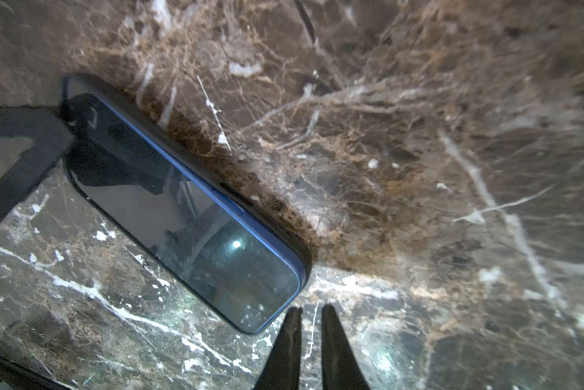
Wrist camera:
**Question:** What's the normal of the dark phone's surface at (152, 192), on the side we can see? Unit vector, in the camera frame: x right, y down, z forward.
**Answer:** x=-0.35, y=0.39, z=-0.85

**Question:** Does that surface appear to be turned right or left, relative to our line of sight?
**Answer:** left

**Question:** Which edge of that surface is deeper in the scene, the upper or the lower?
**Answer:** the lower edge

